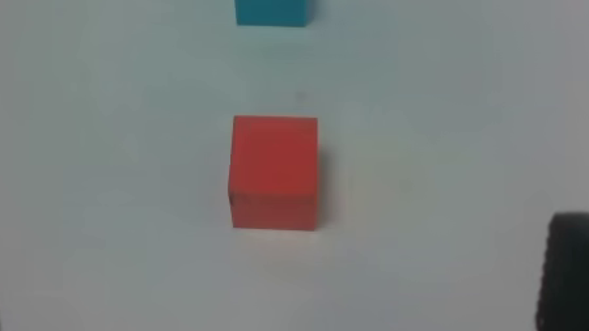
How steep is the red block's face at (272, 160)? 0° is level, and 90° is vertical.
5 degrees.
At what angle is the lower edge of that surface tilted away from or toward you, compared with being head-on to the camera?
Toward me by 26 degrees.
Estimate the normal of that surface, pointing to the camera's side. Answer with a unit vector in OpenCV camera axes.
[0.02, -0.44, -0.90]
